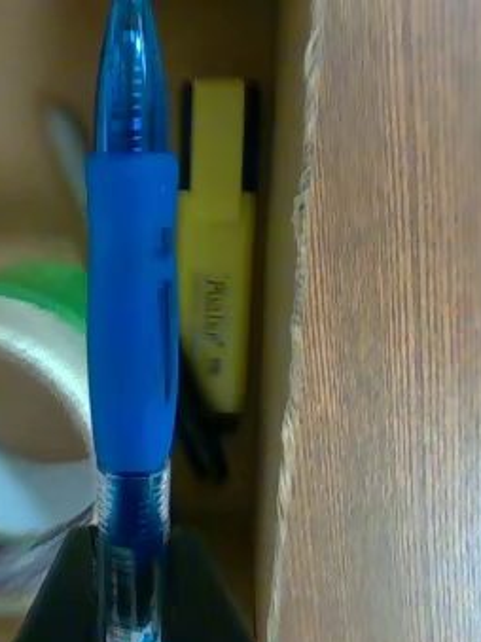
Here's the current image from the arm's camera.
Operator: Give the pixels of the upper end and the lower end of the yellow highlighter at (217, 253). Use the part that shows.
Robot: (217, 79) and (216, 415)
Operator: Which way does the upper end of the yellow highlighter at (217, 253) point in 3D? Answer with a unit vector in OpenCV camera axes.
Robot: (0.01, -0.97, -0.24)
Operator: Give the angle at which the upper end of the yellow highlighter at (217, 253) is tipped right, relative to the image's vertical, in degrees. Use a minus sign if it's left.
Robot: 0
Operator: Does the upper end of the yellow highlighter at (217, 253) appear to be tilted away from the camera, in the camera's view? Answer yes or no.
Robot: No.
